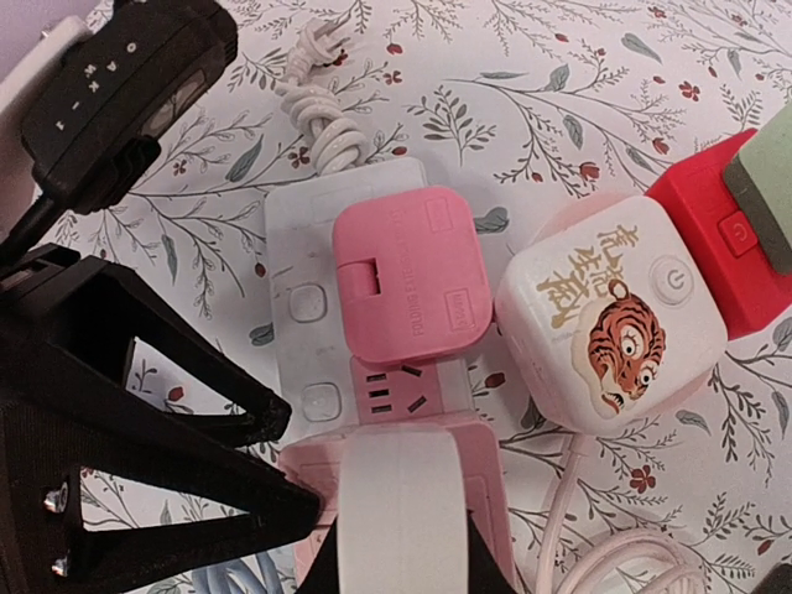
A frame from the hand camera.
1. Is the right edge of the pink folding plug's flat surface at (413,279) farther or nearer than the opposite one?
Nearer.
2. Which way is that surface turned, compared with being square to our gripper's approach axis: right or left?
Left.
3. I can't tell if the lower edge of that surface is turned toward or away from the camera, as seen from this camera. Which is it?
Toward.
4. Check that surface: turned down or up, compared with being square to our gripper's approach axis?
Up.
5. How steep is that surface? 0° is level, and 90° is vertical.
3°.
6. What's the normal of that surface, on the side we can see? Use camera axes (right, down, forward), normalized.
[-0.18, -0.23, -0.95]
